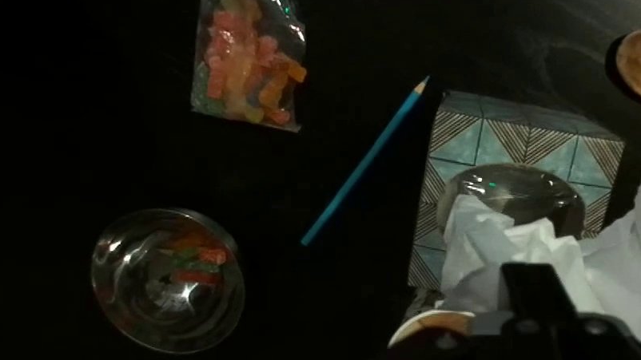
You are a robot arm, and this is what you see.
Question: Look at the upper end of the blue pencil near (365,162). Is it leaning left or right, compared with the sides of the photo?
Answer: right

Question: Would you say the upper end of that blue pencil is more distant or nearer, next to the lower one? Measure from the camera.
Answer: nearer

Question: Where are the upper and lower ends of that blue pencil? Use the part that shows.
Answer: (429,77) and (304,245)

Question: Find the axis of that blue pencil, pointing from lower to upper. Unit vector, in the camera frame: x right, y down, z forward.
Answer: (0.56, -0.77, -0.31)

